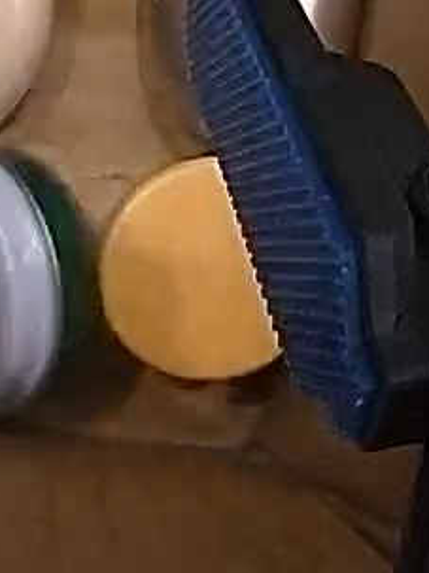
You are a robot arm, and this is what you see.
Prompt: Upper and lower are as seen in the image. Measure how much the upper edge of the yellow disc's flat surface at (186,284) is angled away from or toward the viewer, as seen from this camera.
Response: 2 degrees toward

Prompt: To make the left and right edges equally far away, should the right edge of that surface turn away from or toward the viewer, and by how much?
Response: turn it 7 degrees toward the viewer

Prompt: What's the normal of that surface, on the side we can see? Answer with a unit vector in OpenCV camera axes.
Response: [0.14, 0.03, -0.99]

